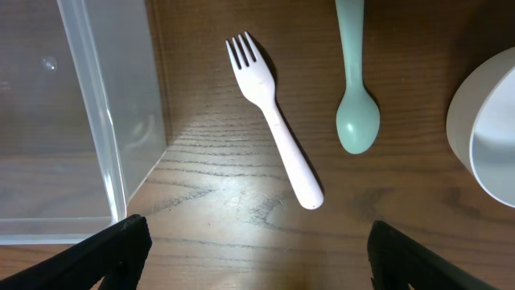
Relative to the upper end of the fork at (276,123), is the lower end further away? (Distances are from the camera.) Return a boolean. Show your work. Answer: Ends: lower (315,208); upper (235,36)
Axis, upper to lower (right, down, forward): (0.43, 0.84, 0.33)
Result: True
